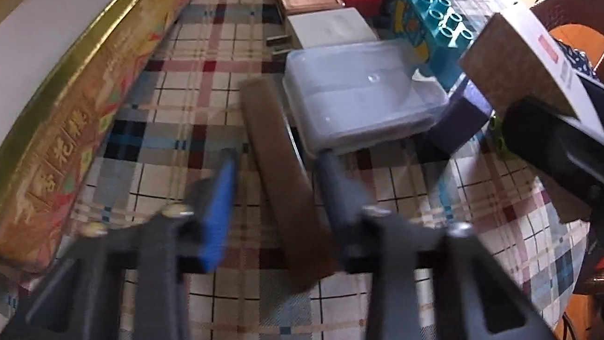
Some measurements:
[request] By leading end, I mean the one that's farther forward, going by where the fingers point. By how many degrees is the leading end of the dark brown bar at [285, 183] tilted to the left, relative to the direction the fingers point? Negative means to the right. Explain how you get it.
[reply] Ends: upper [253, 78]; lower [318, 286]
Axis, lower to upper (right, down, forward): x=-0.31, y=-0.91, z=0.29
Fingers: x=-0.09, y=-0.53, z=0.84
Result: 20
